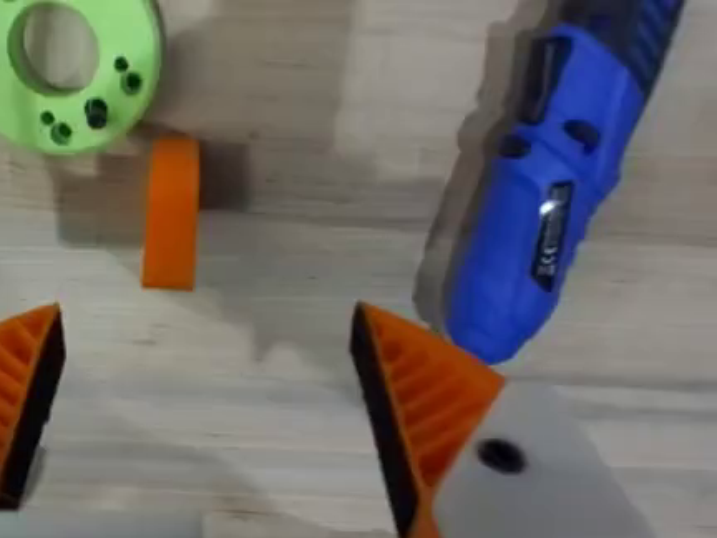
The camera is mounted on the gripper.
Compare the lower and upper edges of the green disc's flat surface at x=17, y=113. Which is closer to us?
the upper edge
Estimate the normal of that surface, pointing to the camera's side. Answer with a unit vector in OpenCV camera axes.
[0.25, 0.40, -0.88]
